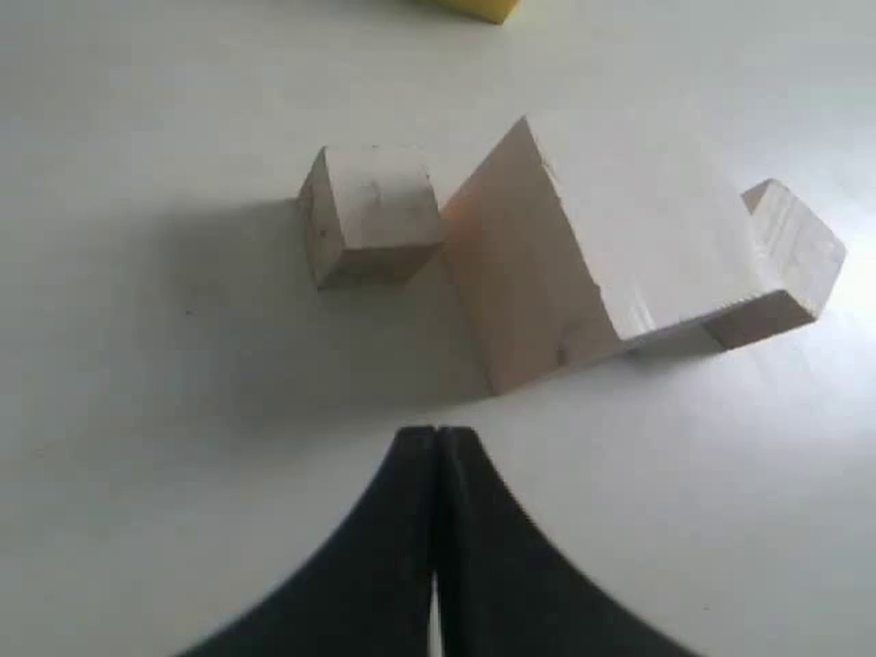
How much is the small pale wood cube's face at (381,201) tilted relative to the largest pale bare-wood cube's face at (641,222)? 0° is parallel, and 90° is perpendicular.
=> 1 degree
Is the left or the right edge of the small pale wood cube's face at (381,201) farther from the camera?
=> the right edge
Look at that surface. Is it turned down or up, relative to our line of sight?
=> up
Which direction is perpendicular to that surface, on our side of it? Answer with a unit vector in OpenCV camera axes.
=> x=0.38, y=-0.30, z=-0.88
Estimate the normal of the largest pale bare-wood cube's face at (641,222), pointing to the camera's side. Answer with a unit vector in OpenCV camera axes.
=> x=0.38, y=-0.31, z=-0.87
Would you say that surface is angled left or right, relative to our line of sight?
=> right
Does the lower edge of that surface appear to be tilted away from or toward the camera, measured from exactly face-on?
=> toward the camera
